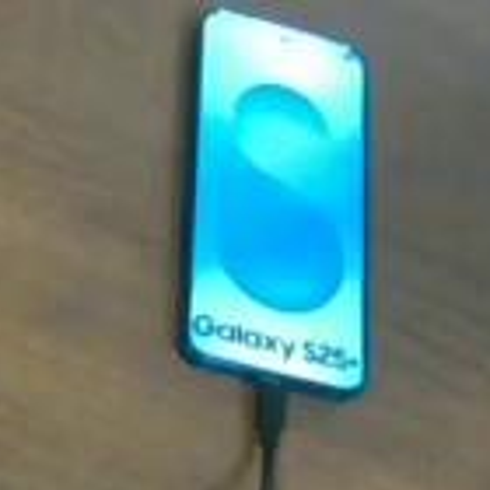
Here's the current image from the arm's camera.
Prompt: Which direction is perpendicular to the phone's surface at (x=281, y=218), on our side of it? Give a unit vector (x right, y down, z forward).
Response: [0.50, -0.50, -0.70]

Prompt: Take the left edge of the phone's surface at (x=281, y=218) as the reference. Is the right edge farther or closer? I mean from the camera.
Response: farther

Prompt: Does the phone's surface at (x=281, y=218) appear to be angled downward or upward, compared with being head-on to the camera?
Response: upward

